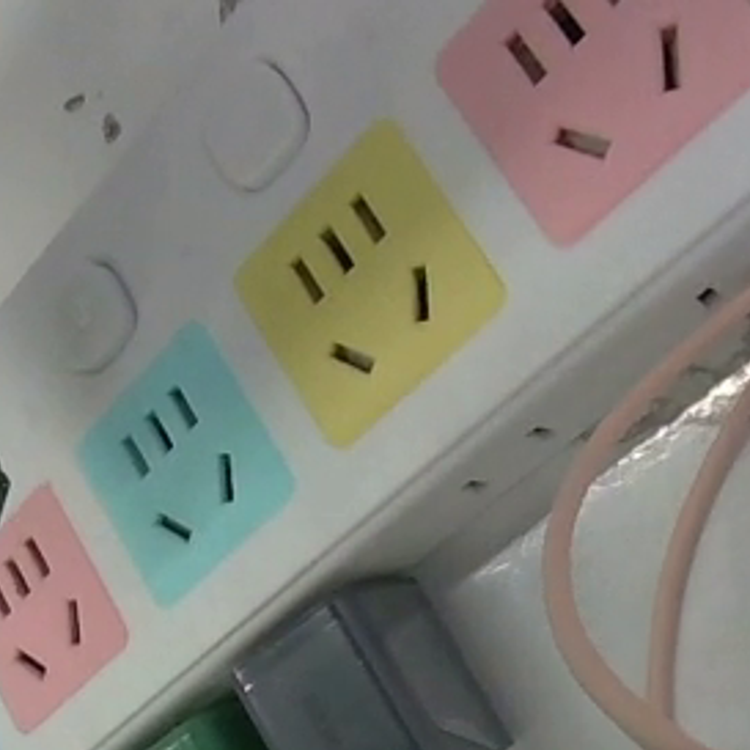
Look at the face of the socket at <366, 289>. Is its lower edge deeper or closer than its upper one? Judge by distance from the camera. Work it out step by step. Normal (right, down, forward): (-0.51, -0.12, -0.85)
Result: Closer
